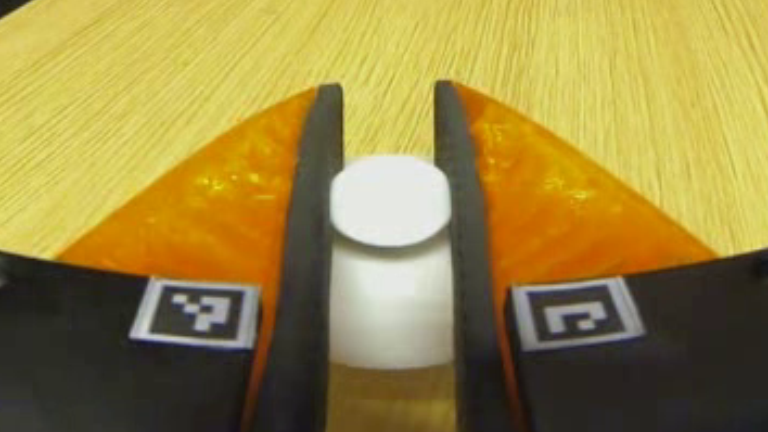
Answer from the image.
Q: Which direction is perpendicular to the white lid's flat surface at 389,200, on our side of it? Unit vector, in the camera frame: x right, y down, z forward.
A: x=-0.03, y=-0.61, z=-0.79
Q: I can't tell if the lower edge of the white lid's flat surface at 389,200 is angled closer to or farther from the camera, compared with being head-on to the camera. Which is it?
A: closer
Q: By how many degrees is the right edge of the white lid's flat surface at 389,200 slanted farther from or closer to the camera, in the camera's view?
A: closer by 2°
